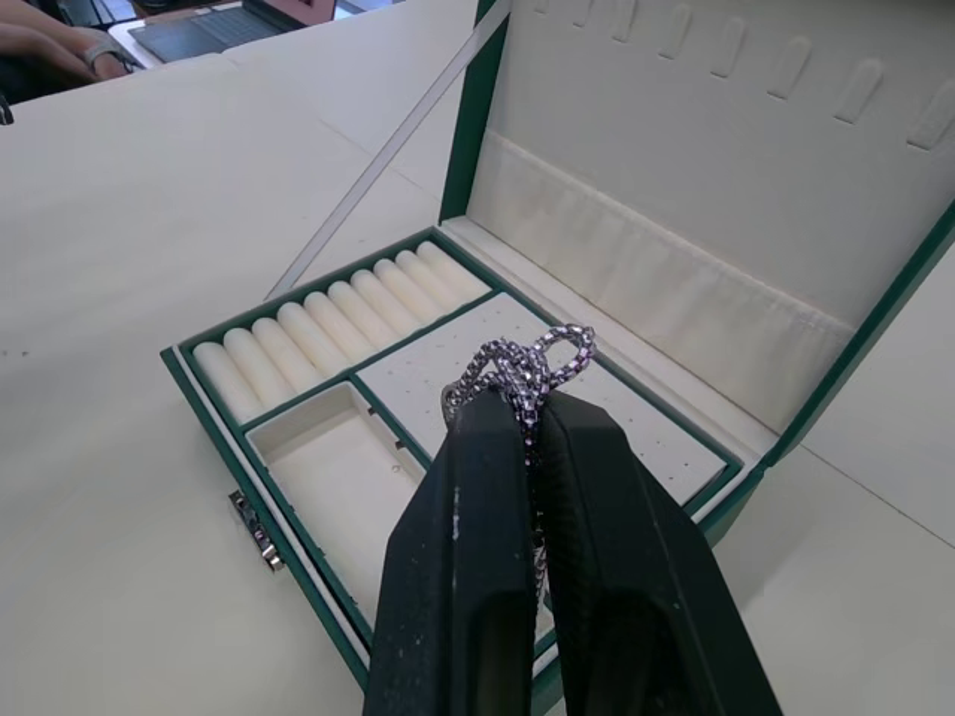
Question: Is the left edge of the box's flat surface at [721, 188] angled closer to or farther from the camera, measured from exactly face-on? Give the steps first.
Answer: Normal (right, down, forward): [-0.75, 0.26, -0.61]
Result: farther

